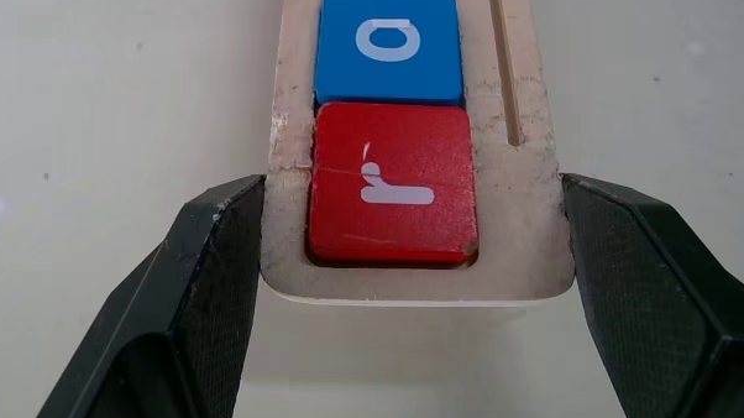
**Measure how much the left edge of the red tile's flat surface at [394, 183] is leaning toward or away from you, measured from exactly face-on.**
toward by 5°

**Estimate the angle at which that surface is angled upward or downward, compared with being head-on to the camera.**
up by 21°

